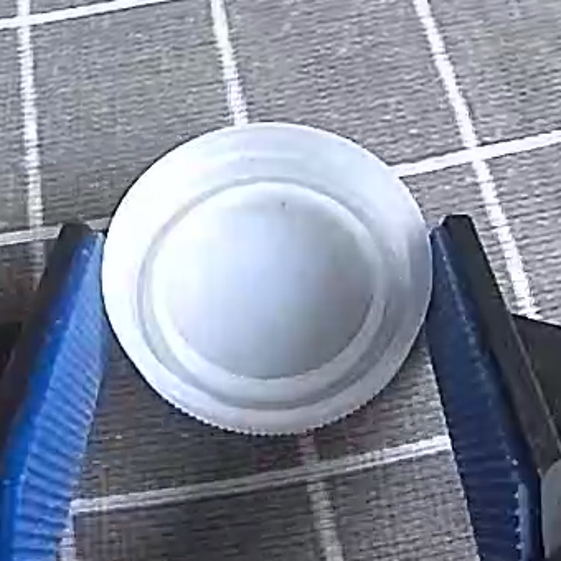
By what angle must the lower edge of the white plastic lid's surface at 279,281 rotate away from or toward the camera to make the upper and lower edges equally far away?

turn it 4 deg away from the camera

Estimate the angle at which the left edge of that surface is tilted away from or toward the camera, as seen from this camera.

0 deg

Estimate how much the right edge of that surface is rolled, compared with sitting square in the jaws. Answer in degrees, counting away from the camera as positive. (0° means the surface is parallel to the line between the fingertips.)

-1

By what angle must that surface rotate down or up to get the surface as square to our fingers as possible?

turn it 35 deg down

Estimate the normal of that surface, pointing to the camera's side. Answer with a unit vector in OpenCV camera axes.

[0.01, -0.06, -1.00]

